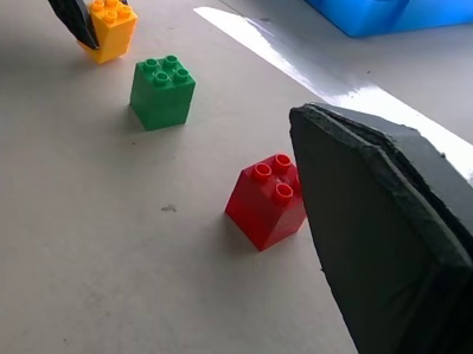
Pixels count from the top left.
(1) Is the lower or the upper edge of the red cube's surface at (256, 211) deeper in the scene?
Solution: lower
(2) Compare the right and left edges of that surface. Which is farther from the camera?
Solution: left
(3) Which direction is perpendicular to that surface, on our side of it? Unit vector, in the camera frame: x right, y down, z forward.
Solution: x=-0.64, y=0.22, z=-0.74
